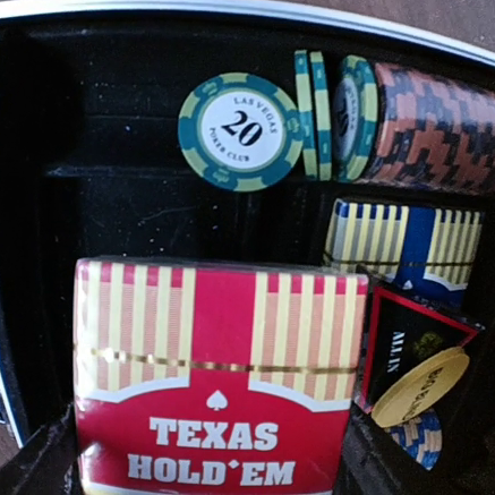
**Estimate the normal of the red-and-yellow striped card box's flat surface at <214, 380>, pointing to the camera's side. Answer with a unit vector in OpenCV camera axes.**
[0.13, -0.05, -0.99]

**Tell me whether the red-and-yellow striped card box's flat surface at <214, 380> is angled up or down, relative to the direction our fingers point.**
up

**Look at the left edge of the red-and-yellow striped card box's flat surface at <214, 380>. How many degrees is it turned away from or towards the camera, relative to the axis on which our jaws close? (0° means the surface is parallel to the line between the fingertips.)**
2° towards the camera

